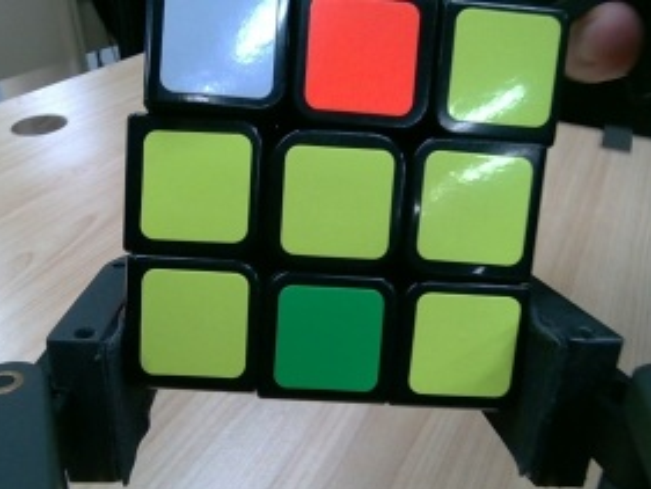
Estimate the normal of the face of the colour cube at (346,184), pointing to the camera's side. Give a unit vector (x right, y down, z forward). (0.13, 0.09, -0.99)
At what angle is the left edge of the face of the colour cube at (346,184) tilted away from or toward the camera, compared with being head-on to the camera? 10 degrees toward
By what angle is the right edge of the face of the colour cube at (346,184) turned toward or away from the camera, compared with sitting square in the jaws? 0 degrees
